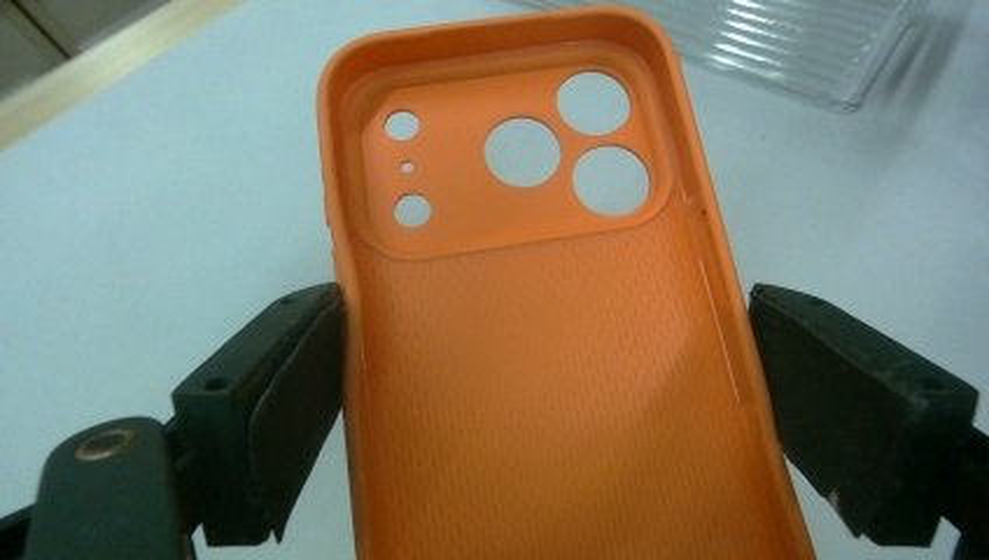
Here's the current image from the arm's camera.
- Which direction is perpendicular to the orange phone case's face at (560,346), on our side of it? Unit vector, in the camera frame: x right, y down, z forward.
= x=-0.03, y=-0.23, z=-0.97
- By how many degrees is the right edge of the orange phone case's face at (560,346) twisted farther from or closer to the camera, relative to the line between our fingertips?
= 2 degrees closer
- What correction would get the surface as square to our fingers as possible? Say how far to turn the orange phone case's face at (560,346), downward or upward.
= turn it 31 degrees down
